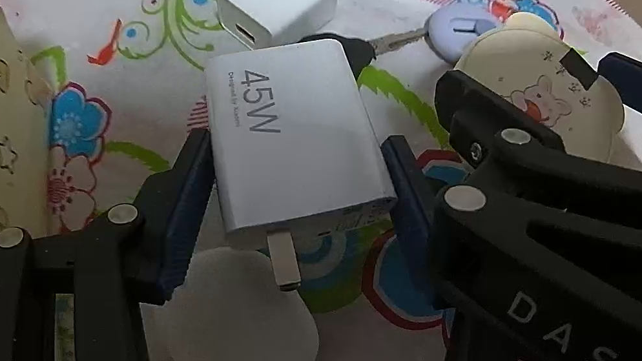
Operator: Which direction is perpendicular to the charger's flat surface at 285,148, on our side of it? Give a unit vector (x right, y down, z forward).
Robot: x=0.03, y=-0.34, z=-0.94
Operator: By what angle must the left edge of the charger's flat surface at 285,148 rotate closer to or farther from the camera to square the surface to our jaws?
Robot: turn it 2° closer to the camera
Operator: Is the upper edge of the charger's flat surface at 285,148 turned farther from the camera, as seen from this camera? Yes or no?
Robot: yes
